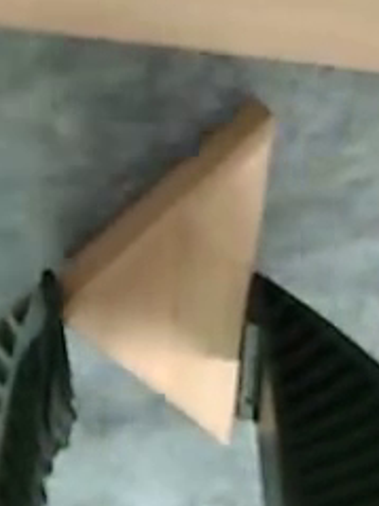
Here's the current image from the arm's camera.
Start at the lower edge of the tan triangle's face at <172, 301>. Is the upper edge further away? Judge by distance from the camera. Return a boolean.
False
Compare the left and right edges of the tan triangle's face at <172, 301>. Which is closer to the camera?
Left.
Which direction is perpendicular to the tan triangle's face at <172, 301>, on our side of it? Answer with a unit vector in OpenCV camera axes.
x=0.20, y=0.52, z=-0.83
